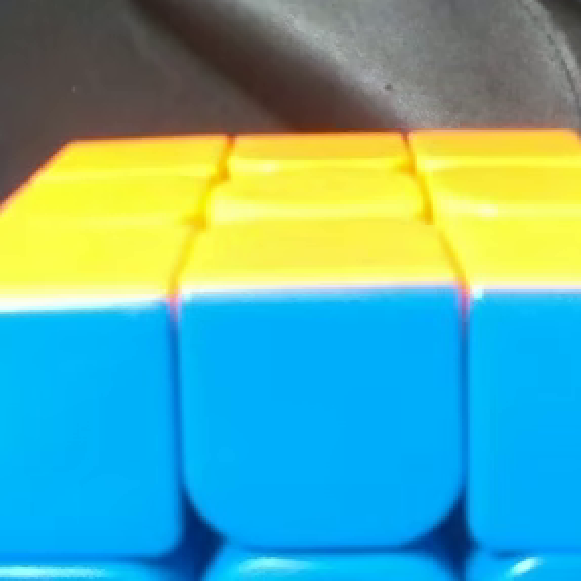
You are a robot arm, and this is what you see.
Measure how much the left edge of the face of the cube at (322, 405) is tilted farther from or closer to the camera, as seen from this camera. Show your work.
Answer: Normal (right, down, forward): [-0.04, 0.30, -0.95]
Result: farther by 1°
